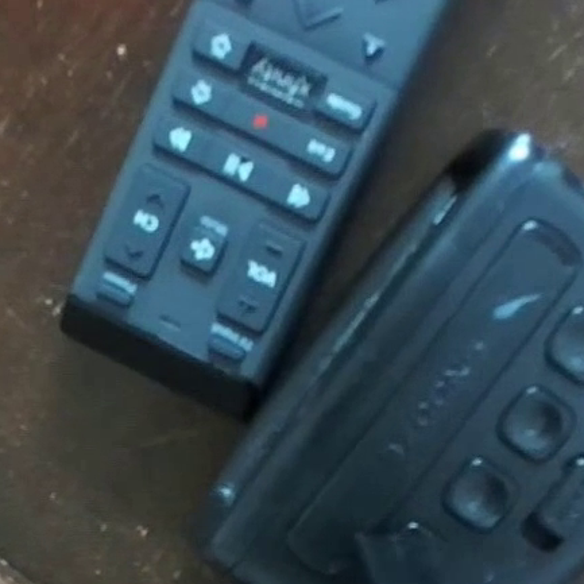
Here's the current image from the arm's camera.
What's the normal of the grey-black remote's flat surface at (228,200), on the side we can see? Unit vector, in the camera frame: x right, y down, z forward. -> (-0.04, -0.03, -1.00)
